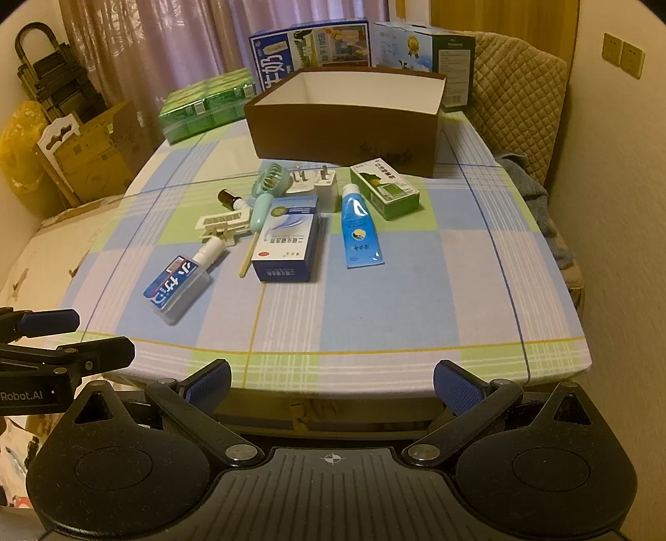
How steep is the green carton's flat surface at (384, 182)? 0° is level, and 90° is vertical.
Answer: 2°
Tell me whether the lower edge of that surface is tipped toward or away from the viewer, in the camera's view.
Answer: toward
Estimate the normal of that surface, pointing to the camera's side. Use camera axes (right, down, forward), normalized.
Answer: (-0.13, -0.63, -0.76)
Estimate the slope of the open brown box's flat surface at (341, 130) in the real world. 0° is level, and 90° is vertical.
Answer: 89°
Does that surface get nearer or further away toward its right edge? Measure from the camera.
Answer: nearer
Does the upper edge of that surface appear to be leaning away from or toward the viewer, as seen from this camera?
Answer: toward
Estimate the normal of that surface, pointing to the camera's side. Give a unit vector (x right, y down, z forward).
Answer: (-0.35, 0.76, -0.54)
